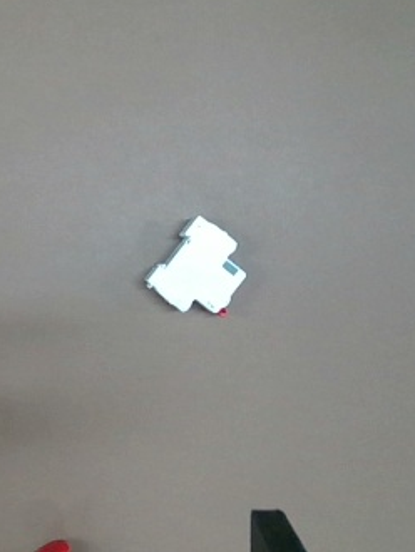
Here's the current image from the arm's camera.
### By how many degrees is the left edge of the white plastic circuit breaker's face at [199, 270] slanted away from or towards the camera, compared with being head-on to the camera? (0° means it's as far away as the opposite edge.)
10 degrees towards.

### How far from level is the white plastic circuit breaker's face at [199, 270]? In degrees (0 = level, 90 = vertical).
0 degrees.

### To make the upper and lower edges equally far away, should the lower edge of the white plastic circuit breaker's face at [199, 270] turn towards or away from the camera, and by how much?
Turn it 2 degrees towards the camera.

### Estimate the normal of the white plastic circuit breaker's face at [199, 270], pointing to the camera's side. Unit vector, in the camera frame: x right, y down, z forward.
(0.19, 0.05, -0.98)

